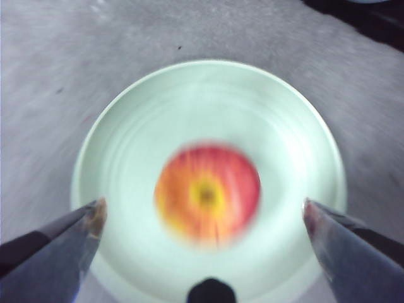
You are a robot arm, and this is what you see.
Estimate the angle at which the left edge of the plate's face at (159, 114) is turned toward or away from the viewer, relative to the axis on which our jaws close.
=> 6° away
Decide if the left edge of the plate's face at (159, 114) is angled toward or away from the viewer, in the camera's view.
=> Away
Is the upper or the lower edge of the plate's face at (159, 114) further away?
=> Upper
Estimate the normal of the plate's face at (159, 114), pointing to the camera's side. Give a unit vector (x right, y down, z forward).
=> [-0.11, -0.27, -0.96]
